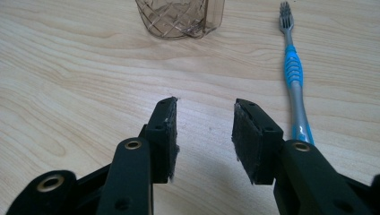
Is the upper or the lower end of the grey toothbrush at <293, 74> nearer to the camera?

The lower end.

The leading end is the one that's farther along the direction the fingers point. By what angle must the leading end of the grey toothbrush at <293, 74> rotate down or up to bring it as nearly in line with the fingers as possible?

Turn it 40° down.

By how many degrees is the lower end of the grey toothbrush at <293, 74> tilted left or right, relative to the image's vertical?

7° right.

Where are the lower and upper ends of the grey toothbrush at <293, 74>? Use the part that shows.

<302, 144> and <284, 2>

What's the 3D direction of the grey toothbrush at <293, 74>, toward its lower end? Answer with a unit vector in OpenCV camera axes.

[-0.19, 0.83, -0.52]

